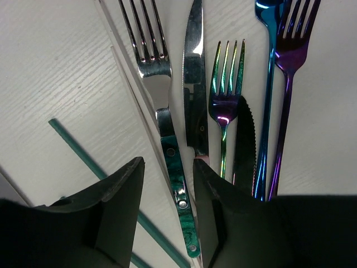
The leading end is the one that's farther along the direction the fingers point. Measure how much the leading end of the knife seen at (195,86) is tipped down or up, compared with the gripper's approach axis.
up by 56 degrees
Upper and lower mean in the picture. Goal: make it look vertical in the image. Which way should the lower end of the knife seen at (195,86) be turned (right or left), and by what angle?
turn it left by 2 degrees
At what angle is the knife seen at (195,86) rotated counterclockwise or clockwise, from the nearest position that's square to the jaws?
counterclockwise by 4 degrees
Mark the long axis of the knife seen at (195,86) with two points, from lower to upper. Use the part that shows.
(197,161) and (192,0)
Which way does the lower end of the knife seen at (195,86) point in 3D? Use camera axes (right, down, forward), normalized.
x=0.06, y=0.96, z=0.26
